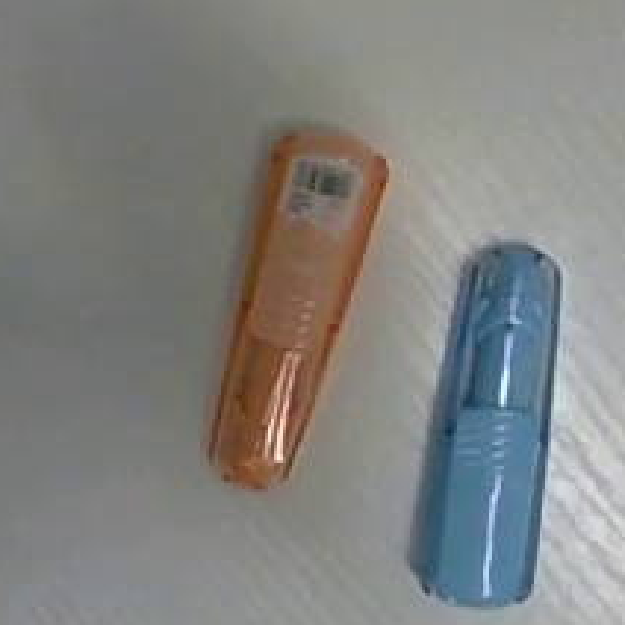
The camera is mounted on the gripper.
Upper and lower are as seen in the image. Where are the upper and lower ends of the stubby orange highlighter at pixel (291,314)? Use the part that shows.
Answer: (339,132) and (245,487)
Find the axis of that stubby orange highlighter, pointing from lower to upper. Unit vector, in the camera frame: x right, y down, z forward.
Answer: (0.25, -0.96, -0.13)
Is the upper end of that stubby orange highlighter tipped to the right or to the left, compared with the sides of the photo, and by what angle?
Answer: 15° right.
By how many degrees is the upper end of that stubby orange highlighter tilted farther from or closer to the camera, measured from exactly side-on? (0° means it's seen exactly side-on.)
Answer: 8° closer.
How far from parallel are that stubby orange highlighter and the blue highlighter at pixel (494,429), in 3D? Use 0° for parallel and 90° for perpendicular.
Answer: 12°.
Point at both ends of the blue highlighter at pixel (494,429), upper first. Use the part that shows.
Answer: (514,245) and (473,607)
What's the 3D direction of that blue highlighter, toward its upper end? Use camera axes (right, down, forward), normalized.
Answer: (0.07, -1.00, -0.02)
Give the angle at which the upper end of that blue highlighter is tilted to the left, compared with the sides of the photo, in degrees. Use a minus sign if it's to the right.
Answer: -7
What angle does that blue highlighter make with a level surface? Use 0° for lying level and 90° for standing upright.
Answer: 3°.
